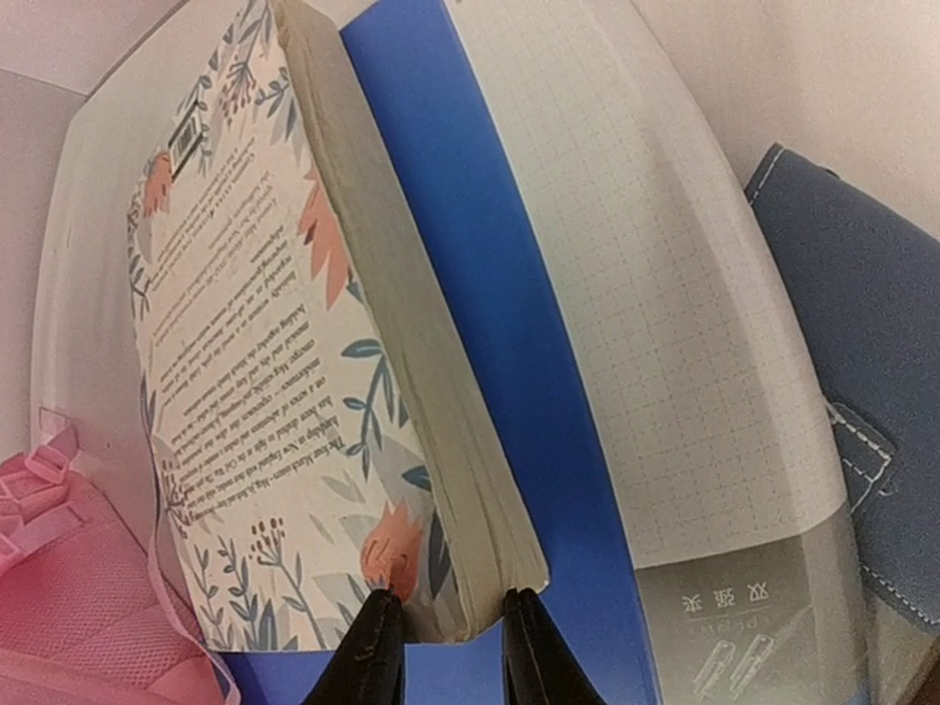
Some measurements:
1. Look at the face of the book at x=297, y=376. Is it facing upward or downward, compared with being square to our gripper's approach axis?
Upward
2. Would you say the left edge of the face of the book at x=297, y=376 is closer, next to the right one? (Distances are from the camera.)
No
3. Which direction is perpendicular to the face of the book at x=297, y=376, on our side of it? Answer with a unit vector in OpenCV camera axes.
x=-0.55, y=-0.01, z=-0.84
